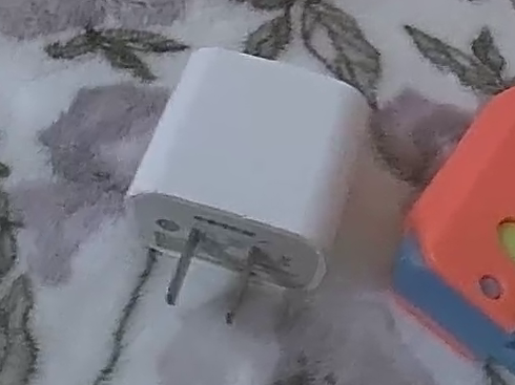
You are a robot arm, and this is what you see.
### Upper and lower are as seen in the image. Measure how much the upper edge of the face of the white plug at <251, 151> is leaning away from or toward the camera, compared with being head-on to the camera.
Away by 35 deg.

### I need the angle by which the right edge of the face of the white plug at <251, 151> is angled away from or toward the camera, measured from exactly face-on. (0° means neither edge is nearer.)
Away by 2 deg.

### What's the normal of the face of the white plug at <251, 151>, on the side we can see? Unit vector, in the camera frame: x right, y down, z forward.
(0.04, -0.53, -0.85)

